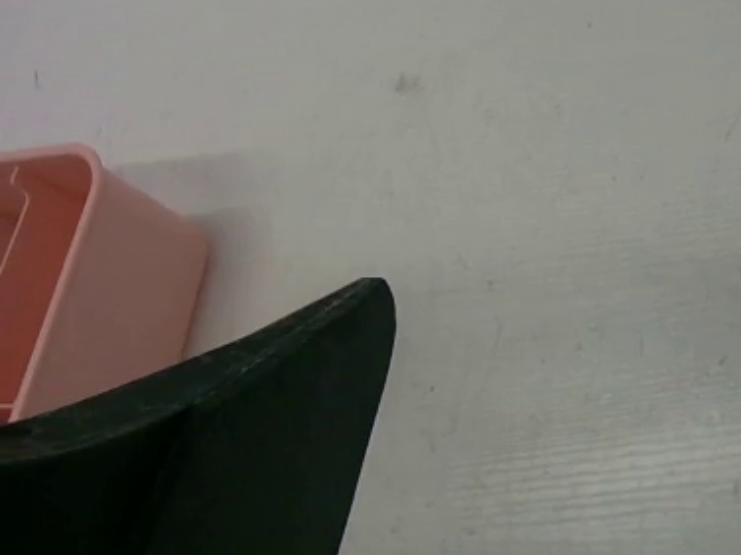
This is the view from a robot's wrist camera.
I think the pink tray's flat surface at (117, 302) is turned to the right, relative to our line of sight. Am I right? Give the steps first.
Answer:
Normal (right, down, forward): (0.89, -0.01, -0.46)
Result: Yes.
